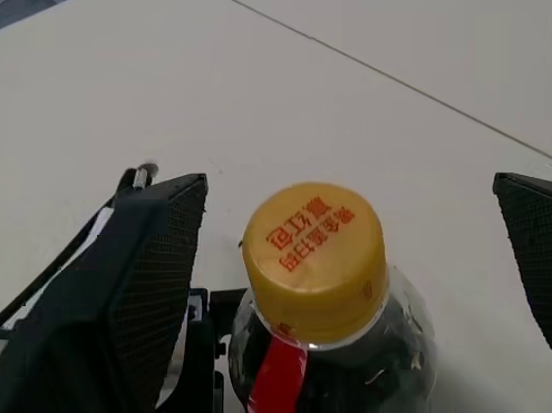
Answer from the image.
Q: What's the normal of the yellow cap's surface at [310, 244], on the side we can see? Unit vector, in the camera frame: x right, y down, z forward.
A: (-0.17, -0.53, -0.83)
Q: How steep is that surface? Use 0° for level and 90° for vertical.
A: 3°
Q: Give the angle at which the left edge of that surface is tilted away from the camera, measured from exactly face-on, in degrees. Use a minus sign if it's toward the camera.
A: 7
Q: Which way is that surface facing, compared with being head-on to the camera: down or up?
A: up
